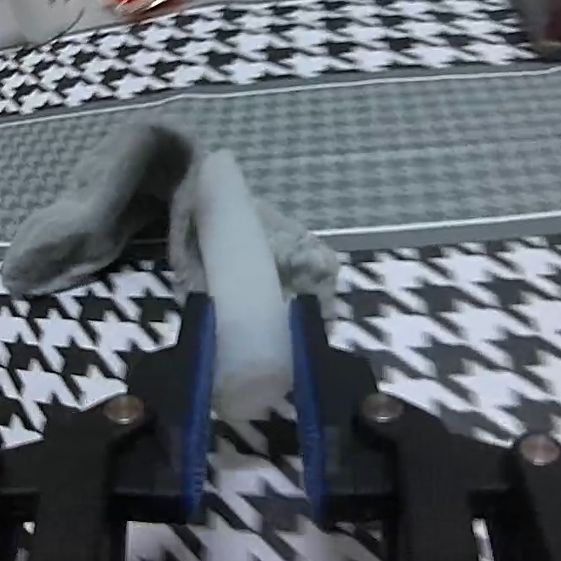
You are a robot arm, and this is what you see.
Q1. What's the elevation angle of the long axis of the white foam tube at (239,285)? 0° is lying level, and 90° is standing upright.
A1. 0°

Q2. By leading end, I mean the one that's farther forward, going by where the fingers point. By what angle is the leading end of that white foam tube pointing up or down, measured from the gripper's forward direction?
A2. 24° up

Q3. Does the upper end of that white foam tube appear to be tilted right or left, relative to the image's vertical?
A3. left

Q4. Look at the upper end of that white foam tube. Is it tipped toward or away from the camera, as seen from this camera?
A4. away

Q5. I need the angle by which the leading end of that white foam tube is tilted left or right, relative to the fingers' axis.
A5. 9° left

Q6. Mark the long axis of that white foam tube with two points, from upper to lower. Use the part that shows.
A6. (216,151) and (264,417)

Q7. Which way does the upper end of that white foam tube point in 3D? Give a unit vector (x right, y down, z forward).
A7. x=-0.19, y=-0.77, z=0.61

